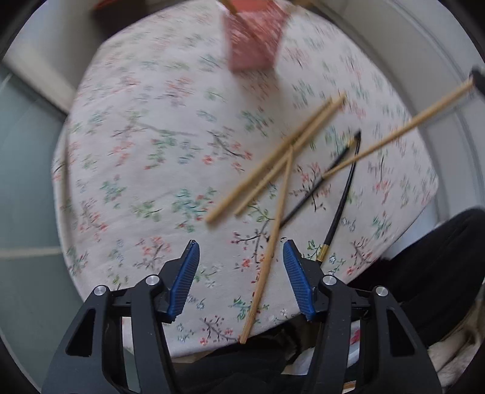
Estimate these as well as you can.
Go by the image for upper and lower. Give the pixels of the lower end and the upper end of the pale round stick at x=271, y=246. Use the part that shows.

x=242, y=343 and x=292, y=145

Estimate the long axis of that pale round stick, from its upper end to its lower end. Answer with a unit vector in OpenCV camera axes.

[-0.24, 0.96, -0.14]

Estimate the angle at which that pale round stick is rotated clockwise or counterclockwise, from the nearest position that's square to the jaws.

Clockwise by 15°

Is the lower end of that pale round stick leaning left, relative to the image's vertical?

Yes

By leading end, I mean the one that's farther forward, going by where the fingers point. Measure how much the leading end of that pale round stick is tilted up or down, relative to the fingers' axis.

Up by 67°

